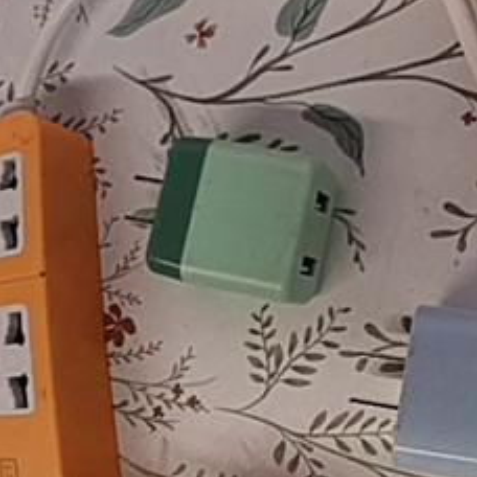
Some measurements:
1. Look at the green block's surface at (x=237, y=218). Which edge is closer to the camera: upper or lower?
the lower edge
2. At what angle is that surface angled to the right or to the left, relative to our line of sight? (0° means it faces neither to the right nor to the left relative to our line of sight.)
22 deg to the left
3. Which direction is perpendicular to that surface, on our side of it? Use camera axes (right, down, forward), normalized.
x=-0.38, y=-0.12, z=-0.92
